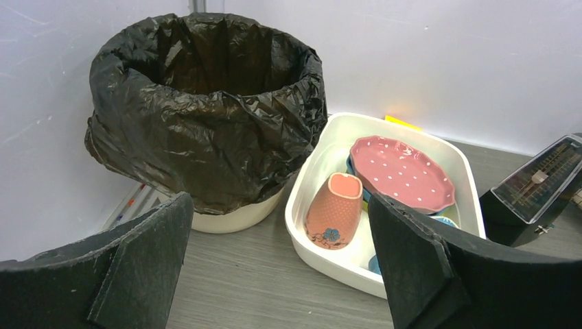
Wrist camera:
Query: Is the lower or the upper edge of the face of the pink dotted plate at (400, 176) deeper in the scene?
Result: Upper
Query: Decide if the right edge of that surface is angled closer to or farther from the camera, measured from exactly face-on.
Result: Farther
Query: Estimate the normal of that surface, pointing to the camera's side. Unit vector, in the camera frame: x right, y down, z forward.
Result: [0.25, -0.74, -0.62]
